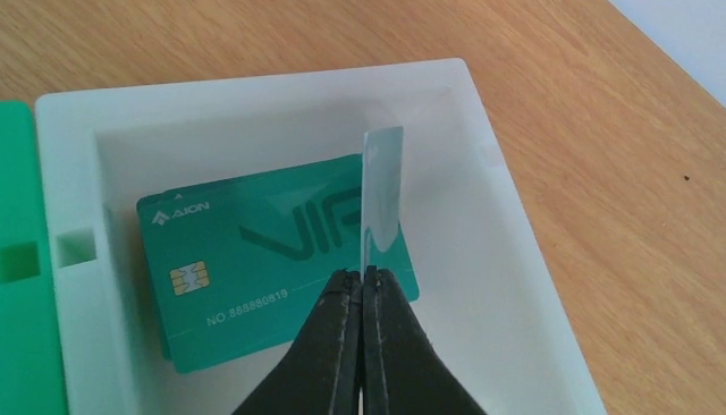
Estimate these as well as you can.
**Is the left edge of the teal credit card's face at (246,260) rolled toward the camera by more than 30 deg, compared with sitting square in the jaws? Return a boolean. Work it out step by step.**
Normal (right, down, forward): x=0.37, y=-0.20, z=-0.91
Line between the fingertips: x=1.00, y=0.01, z=0.00
Result: false

